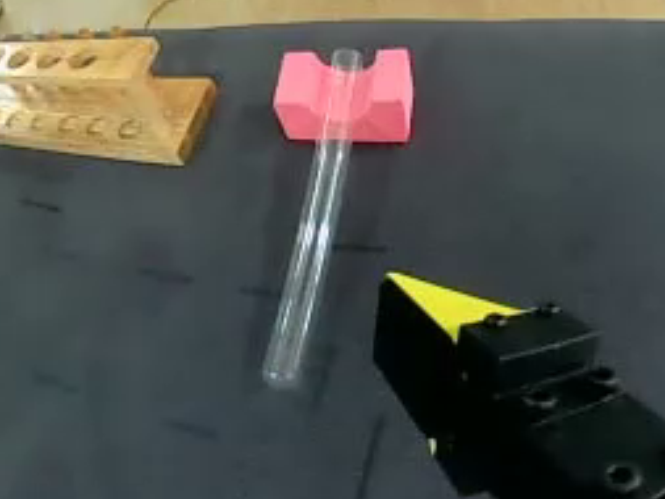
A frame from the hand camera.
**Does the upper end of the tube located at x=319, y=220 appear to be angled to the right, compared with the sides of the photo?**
yes

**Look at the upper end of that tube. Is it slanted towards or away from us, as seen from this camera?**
away from us

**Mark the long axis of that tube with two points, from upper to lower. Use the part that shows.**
x=350, y=49 and x=278, y=388

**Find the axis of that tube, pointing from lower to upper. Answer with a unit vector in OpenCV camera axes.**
x=0.18, y=-0.94, z=0.27

